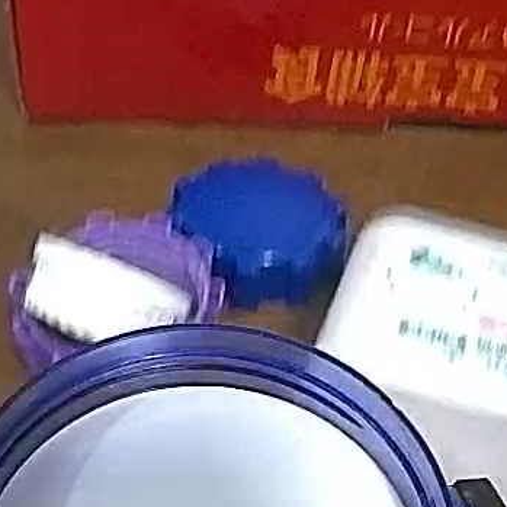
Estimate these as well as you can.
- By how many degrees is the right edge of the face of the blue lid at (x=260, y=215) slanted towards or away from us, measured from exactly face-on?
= Away from us by 8 degrees
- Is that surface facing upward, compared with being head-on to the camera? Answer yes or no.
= Yes
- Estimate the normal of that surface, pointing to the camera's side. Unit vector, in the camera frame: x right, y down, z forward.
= [0.09, -0.74, -0.67]
